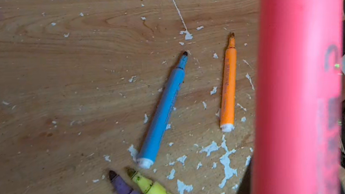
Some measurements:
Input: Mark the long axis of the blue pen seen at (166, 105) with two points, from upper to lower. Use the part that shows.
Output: (186, 51) and (142, 167)
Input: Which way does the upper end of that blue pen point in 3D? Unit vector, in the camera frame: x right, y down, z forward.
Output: (0.30, -0.88, 0.37)
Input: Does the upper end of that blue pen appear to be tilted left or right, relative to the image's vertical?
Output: right
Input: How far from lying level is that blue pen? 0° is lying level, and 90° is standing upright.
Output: 0°
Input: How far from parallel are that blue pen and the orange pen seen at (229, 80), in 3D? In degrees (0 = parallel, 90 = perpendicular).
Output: 11°
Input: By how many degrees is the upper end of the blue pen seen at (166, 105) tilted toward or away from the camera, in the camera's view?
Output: 21° away
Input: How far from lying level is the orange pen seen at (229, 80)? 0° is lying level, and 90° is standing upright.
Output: 0°
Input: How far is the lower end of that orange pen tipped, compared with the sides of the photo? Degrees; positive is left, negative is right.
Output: 3
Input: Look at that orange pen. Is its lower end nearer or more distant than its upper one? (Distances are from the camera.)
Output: nearer
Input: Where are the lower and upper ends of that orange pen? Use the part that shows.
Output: (226, 132) and (231, 33)
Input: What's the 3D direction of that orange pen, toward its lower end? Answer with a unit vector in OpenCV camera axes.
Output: (-0.11, 0.93, -0.36)
